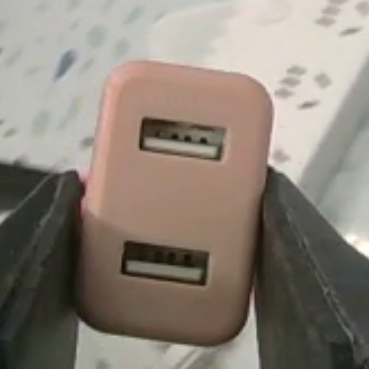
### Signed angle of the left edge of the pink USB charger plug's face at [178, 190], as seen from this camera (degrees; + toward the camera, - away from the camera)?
-1

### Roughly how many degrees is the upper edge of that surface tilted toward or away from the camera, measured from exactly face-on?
1 degree away

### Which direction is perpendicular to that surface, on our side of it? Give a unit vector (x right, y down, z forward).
(-0.02, -0.03, -1.00)

